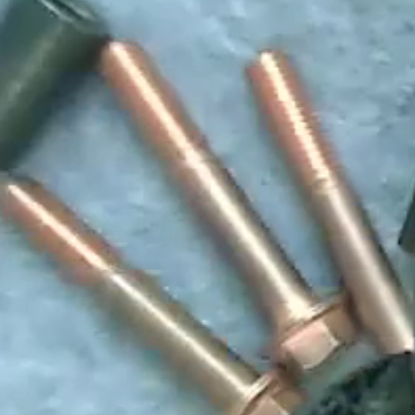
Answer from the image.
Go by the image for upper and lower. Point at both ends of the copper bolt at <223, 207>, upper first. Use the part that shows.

<108, 44> and <329, 359>

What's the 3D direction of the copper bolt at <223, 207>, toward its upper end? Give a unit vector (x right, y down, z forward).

x=-0.54, y=-0.82, z=0.20

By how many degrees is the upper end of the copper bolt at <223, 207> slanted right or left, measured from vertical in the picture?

35 deg left

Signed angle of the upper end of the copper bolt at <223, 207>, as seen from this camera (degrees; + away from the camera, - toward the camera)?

12

